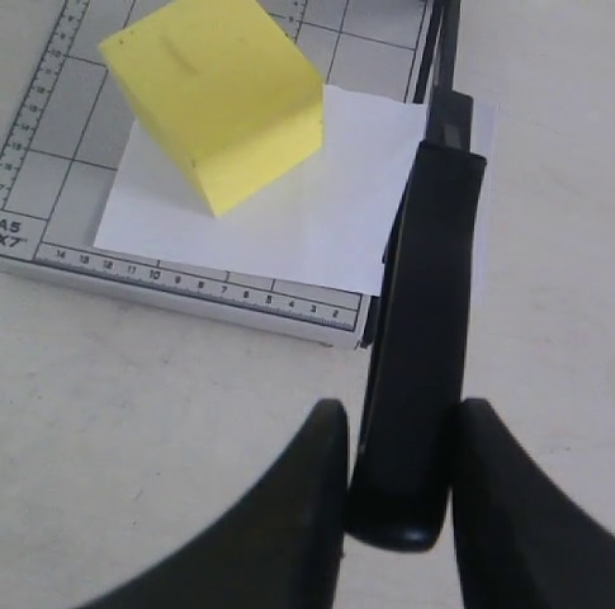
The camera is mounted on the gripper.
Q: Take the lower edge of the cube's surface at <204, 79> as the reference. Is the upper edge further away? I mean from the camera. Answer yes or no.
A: yes
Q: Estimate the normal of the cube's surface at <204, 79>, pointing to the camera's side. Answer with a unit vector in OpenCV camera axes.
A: x=0.00, y=-0.21, z=-0.98
